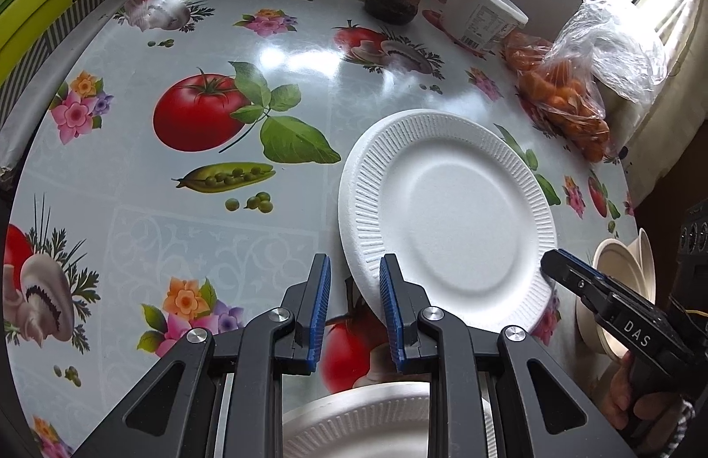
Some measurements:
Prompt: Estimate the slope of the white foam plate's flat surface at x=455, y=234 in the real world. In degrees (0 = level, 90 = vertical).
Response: 1°

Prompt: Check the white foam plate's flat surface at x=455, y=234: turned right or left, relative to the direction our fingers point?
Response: Right

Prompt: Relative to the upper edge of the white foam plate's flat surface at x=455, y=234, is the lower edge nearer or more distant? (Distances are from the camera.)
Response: Nearer

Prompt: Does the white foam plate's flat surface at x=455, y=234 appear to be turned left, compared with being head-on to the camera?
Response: No

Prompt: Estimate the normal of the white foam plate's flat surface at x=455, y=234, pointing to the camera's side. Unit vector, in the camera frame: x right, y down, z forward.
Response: x=0.28, y=-0.30, z=-0.91

